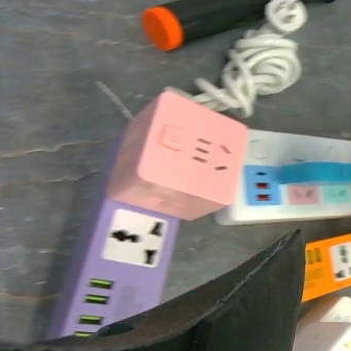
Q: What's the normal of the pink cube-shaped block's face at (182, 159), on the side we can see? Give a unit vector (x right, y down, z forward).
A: (0.40, -0.23, -0.89)
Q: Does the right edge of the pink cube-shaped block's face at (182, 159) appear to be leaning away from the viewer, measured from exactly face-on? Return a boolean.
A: True
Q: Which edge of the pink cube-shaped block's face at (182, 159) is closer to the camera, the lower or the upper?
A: Lower
